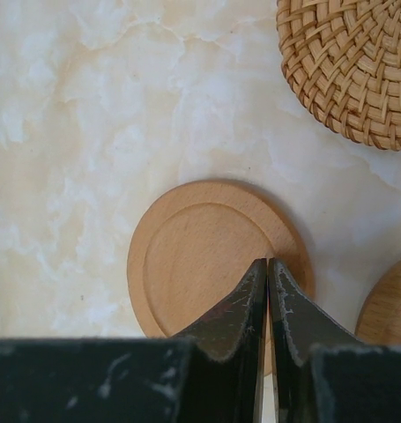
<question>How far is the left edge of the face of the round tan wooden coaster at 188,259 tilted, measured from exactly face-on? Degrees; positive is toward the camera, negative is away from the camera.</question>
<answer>-32</answer>
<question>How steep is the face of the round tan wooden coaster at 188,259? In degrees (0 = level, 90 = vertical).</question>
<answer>3°</answer>
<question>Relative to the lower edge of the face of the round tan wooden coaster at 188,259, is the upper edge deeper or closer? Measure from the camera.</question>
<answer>closer</answer>
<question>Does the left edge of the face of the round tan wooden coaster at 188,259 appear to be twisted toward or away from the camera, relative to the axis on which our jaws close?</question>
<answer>away from the camera</answer>
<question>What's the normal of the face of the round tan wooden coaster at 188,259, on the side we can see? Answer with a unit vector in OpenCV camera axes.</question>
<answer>(-0.50, 0.08, -0.86)</answer>
